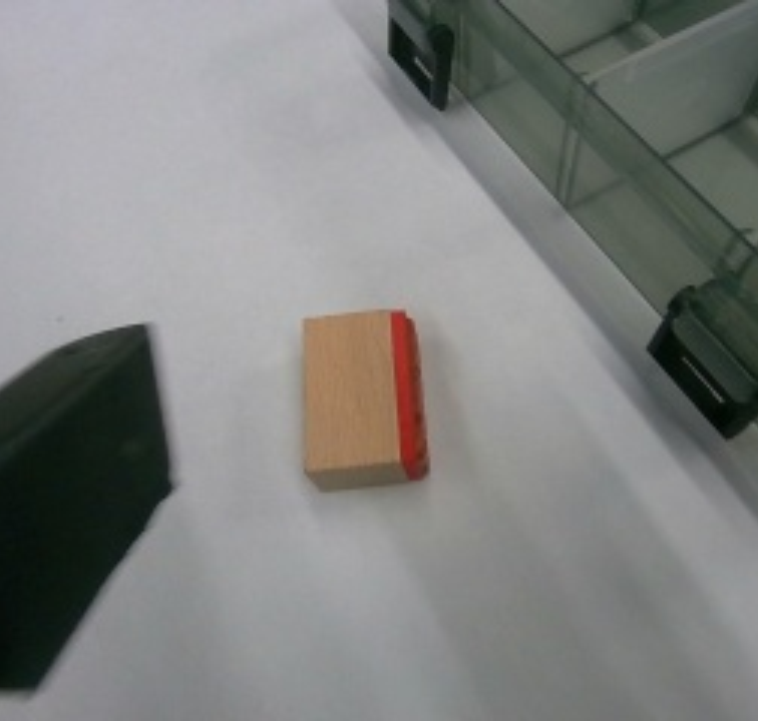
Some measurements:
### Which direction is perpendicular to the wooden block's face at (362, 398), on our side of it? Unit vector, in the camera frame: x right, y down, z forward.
x=-0.14, y=-0.44, z=-0.89

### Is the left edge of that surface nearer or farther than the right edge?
Farther.

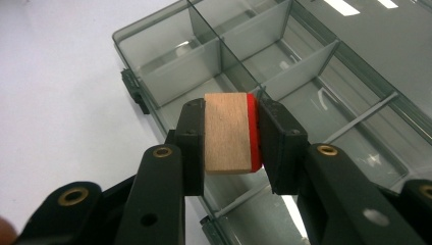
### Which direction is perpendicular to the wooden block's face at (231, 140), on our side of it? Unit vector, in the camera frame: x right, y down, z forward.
x=0.00, y=-0.28, z=-0.96

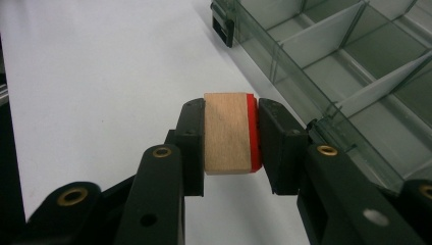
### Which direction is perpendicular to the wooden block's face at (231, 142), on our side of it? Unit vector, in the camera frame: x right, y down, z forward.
x=-0.10, y=-0.20, z=-0.98

